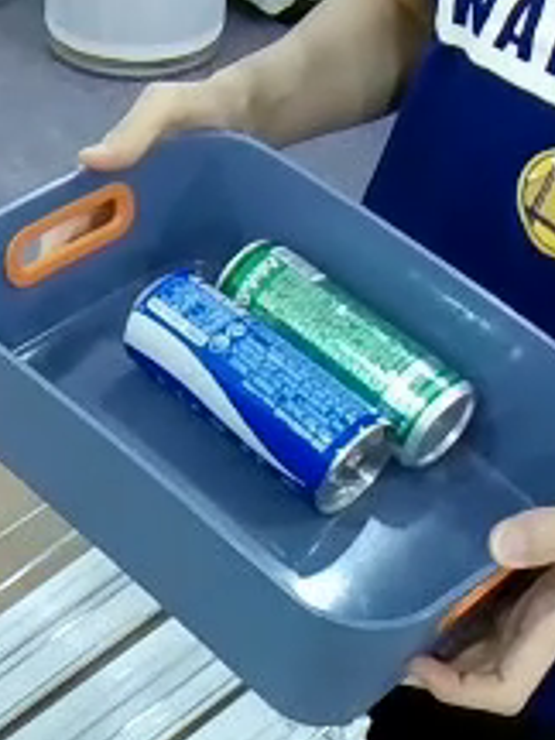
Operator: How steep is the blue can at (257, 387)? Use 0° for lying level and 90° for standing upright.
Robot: 2°
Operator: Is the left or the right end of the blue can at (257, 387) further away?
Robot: left
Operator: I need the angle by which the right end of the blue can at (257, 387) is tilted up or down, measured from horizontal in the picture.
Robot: 38° down
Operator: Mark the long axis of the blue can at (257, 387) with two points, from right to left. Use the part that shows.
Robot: (374, 481) and (138, 296)
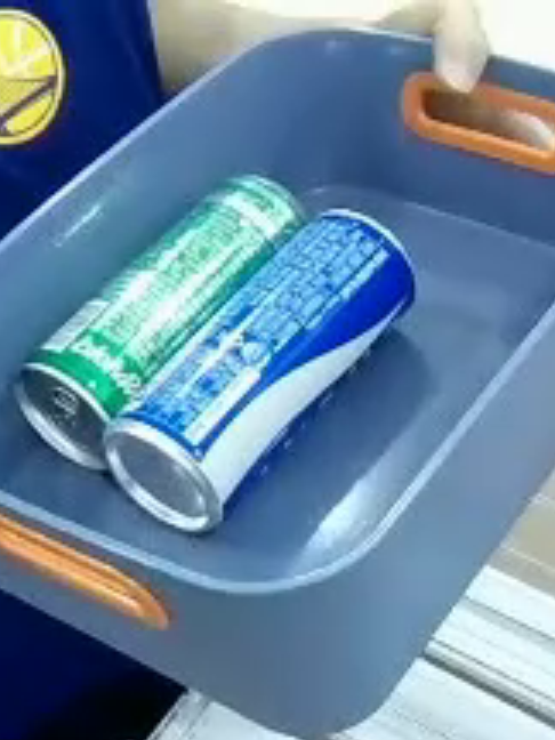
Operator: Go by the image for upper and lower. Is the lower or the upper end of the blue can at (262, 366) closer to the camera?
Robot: lower
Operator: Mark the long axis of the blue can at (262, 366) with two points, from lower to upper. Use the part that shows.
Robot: (137, 502) and (389, 234)
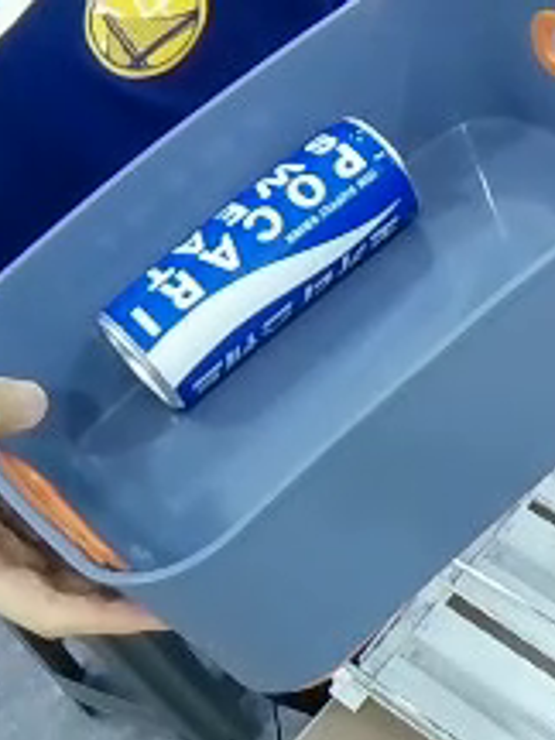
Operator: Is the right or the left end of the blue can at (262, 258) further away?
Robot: right
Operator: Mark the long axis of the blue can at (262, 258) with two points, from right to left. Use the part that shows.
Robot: (392, 149) and (137, 373)
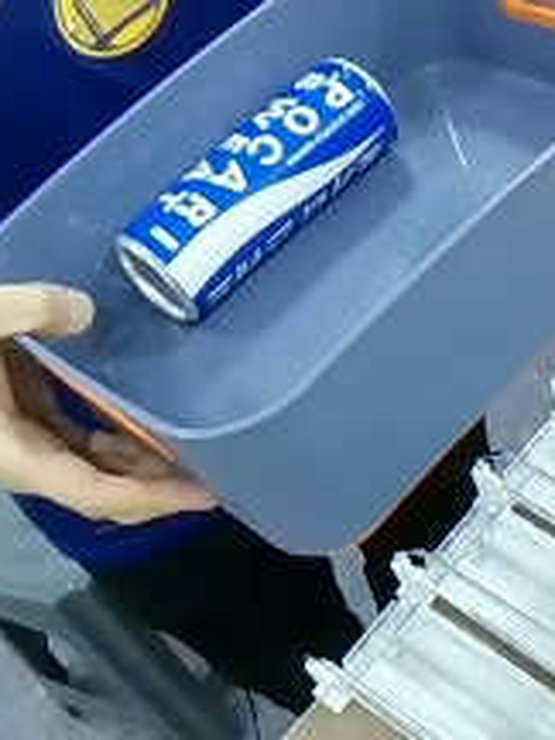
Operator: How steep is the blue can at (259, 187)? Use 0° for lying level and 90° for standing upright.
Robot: 3°
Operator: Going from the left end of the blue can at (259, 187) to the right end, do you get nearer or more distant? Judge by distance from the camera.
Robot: more distant
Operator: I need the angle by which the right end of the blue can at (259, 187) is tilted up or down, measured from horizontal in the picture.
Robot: 39° up
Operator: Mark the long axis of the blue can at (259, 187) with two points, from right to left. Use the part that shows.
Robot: (382, 89) and (139, 289)
